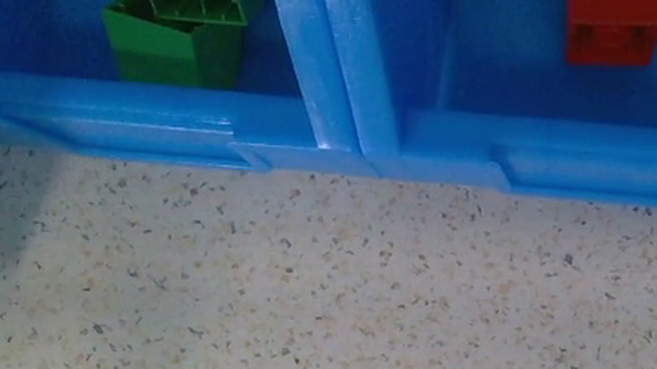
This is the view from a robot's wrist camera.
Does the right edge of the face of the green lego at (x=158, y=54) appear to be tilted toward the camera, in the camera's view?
yes
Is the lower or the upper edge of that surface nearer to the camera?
the upper edge
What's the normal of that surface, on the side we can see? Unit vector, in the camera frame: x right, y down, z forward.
[-0.35, 0.43, -0.83]
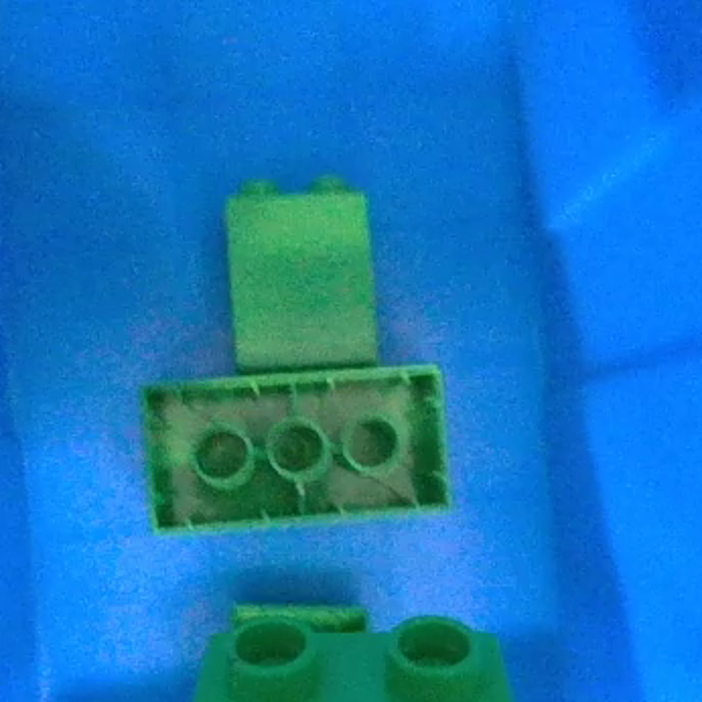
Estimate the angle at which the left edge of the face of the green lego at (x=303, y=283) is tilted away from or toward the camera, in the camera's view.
3 deg toward the camera
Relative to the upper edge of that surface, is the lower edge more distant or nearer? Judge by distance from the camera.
nearer
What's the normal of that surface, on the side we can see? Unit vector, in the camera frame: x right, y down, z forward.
[0.11, -0.19, -0.98]
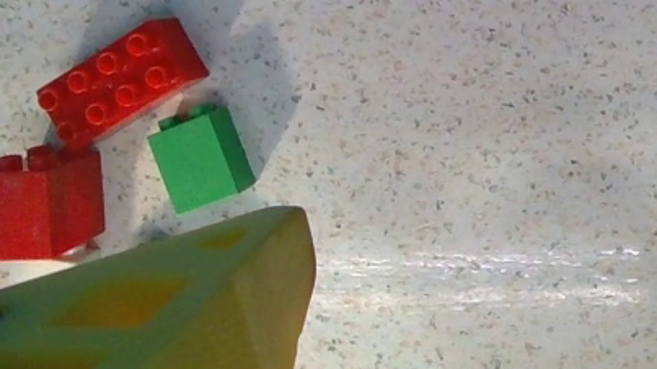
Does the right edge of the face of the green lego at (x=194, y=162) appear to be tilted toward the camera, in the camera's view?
yes
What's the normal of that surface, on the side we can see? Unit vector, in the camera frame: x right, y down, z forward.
[-0.34, 0.29, -0.90]
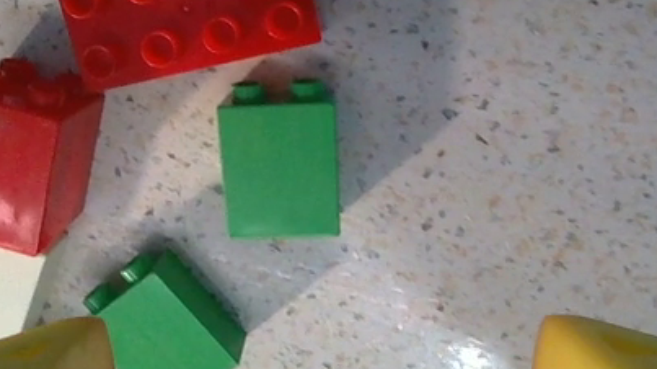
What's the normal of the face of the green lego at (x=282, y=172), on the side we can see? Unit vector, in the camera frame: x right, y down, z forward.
[-0.02, 0.33, -0.94]
